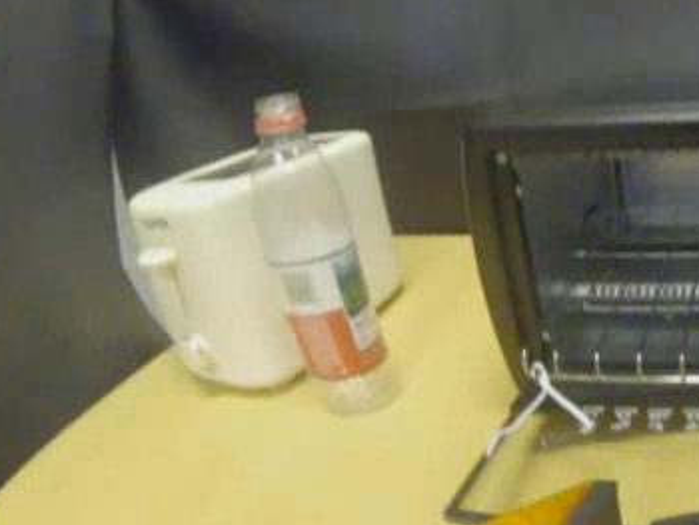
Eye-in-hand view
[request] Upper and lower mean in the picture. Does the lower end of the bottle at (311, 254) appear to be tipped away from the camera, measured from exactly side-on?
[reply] yes
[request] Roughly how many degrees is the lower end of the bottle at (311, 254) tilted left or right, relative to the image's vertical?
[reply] 16° right
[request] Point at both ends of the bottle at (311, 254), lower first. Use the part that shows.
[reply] (367, 410) and (277, 93)
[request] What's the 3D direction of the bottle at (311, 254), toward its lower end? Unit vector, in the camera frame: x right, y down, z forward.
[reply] (0.24, 0.93, 0.27)
